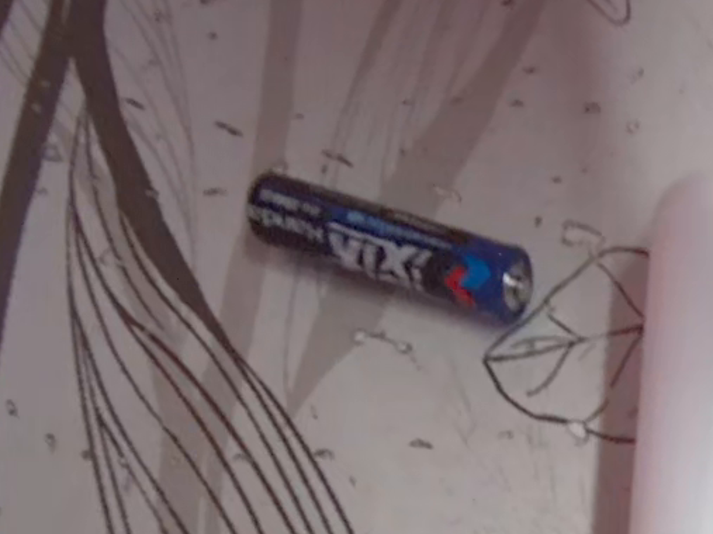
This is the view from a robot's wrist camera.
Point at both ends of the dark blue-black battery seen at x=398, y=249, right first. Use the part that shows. x=533, y=293 and x=246, y=200
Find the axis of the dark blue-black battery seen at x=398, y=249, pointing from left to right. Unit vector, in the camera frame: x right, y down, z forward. x=0.80, y=0.19, z=-0.57
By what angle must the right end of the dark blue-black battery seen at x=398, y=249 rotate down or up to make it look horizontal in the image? turn it up by 18°
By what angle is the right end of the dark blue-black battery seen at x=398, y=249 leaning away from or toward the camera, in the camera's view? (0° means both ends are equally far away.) toward by 33°
